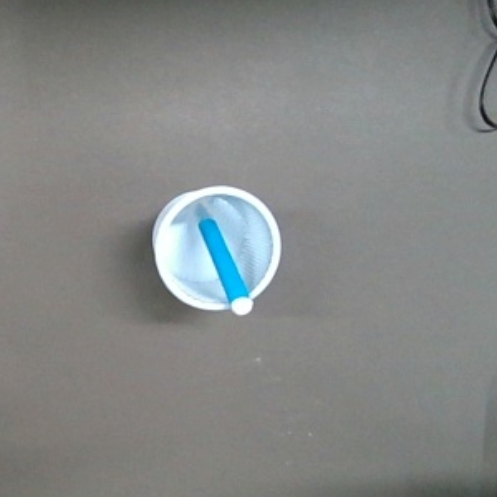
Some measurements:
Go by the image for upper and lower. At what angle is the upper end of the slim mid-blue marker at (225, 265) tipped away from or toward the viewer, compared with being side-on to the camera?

44 degrees away.

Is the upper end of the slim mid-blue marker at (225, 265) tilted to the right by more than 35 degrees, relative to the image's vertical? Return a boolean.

False

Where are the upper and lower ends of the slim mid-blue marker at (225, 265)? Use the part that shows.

(204, 218) and (246, 313)

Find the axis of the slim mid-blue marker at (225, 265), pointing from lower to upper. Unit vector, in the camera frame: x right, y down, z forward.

x=-0.31, y=-0.65, z=0.70

